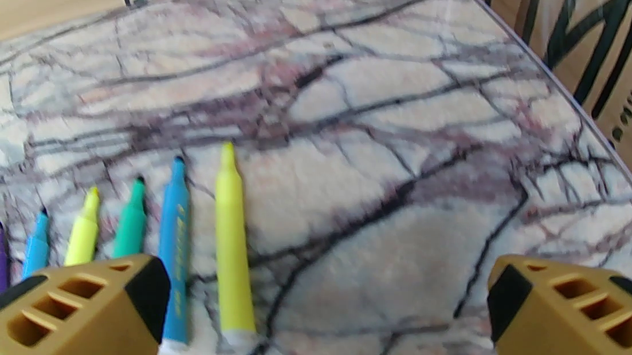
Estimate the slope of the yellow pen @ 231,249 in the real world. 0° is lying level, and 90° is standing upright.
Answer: 1 degree
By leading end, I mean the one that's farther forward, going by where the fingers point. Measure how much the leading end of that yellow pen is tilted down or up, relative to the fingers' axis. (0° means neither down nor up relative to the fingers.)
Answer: Up by 11 degrees
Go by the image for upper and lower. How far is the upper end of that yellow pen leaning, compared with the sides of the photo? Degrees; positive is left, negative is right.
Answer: 4
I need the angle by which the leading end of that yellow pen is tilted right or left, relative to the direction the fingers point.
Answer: Left by 11 degrees
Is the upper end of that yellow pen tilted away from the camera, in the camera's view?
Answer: Yes
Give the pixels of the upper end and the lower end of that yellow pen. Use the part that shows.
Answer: 227,142 and 241,351
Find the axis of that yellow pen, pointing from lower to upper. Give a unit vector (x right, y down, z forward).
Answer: (-0.16, -0.80, 0.57)
